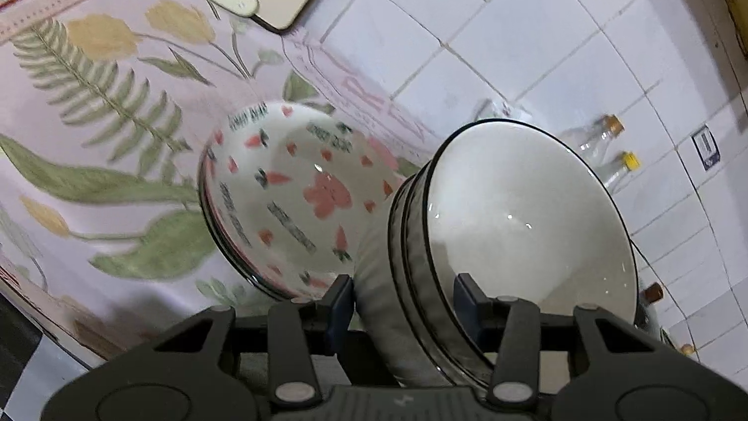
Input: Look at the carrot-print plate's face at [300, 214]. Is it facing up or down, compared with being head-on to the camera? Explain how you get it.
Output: Normal (right, down, forward): (0.59, -0.51, -0.62)
Result: up
